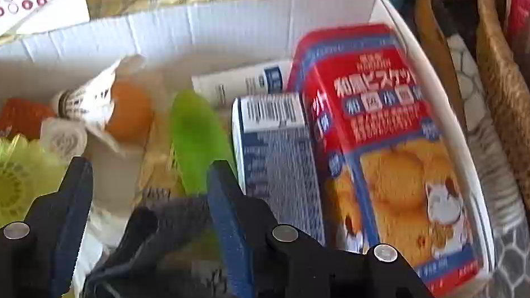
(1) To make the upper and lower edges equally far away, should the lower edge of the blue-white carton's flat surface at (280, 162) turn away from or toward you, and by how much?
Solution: Turn it away from me by 21 deg.
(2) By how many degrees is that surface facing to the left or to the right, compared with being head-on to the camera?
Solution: To the right by 9 deg.
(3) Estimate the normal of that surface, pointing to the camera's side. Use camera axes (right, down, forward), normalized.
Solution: [0.10, -0.39, -0.92]
